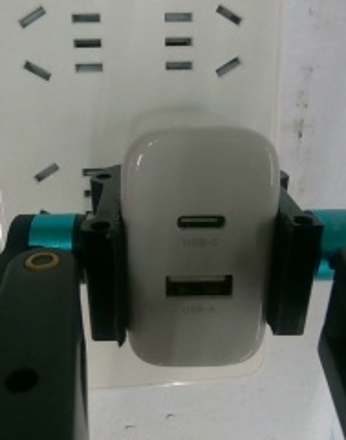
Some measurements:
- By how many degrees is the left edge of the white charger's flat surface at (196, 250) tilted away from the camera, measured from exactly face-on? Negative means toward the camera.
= -7
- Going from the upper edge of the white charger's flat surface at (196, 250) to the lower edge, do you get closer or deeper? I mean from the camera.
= Deeper
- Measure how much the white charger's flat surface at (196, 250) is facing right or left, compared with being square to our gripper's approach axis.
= 0°
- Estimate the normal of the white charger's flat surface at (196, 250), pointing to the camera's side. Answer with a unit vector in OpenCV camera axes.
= x=0.06, y=0.26, z=-0.96
